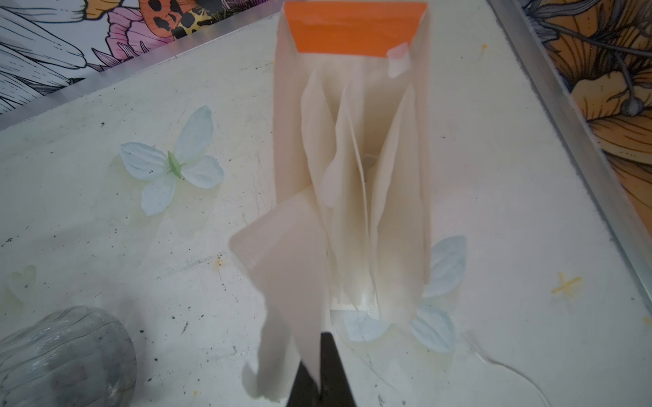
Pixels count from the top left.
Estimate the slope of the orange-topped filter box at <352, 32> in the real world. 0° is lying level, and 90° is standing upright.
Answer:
4°
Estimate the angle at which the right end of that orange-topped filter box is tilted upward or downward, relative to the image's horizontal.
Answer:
2° up
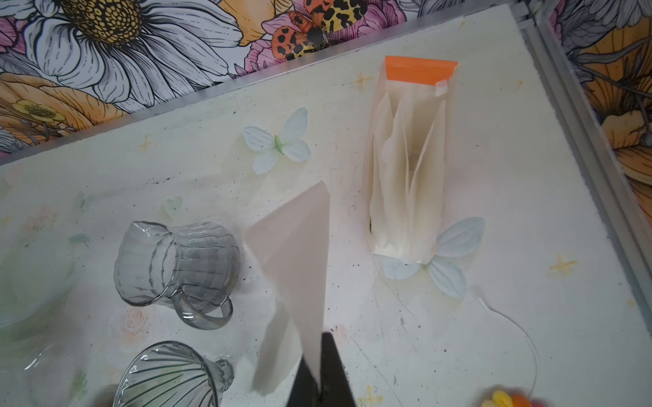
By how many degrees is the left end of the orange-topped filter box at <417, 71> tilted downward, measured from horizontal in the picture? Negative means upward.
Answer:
-4
